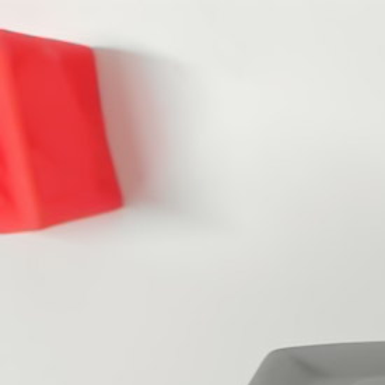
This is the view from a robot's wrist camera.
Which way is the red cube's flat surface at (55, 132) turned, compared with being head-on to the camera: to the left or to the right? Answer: Right
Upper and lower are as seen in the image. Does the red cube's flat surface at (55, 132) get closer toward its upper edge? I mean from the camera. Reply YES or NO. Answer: NO
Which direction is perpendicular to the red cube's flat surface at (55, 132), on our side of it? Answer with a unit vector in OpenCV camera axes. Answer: x=0.93, y=-0.12, z=-0.34
